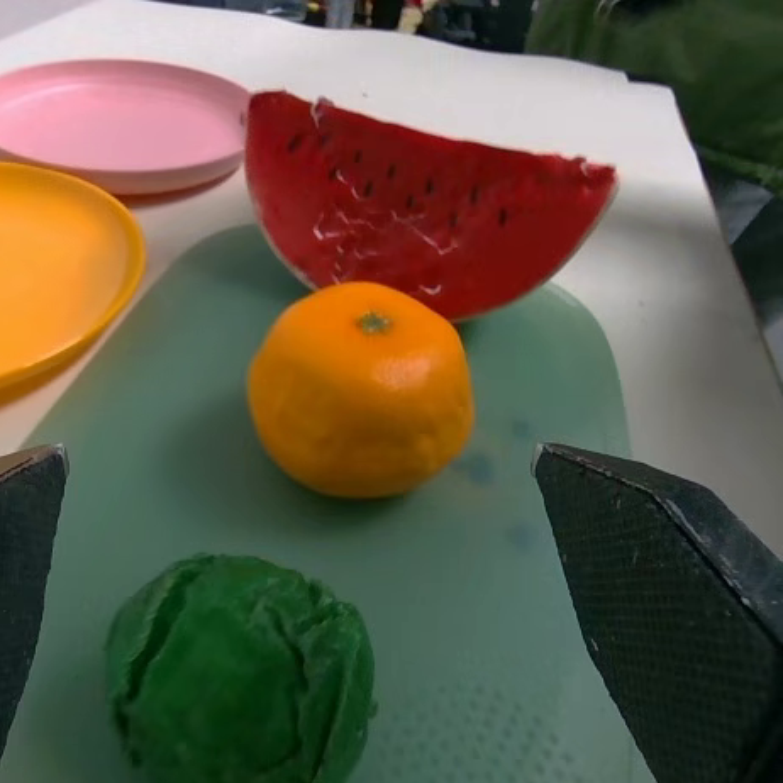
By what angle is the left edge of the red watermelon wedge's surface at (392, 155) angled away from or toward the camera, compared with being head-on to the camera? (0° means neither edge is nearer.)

away by 10 degrees

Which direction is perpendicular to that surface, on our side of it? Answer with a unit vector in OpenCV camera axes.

(-0.17, 0.24, -0.96)

